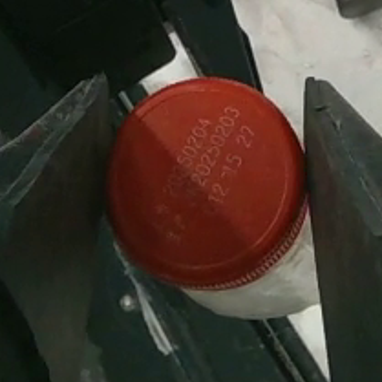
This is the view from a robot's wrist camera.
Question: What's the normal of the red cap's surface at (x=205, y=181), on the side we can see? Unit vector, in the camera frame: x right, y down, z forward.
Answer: [-0.18, -0.15, -0.97]

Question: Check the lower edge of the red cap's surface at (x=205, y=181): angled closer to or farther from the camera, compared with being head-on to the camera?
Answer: Closer.

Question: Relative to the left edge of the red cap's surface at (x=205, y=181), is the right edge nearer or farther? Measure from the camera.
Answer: Nearer.

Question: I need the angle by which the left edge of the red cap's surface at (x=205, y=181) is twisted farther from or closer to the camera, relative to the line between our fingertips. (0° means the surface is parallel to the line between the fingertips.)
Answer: Farther by 6°.

